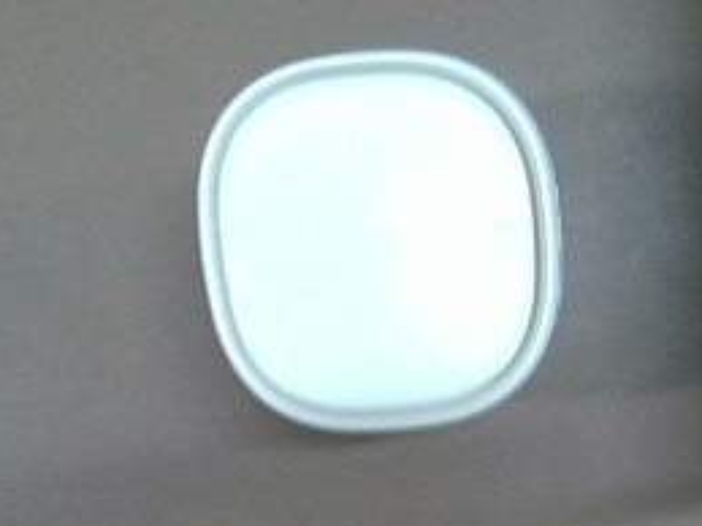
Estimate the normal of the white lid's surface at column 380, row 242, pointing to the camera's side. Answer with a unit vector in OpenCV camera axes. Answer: x=-0.10, y=-0.07, z=-0.99
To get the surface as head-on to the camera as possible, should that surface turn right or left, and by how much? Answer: Turn it right by 4°
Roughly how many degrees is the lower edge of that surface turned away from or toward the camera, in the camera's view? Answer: Toward by 5°
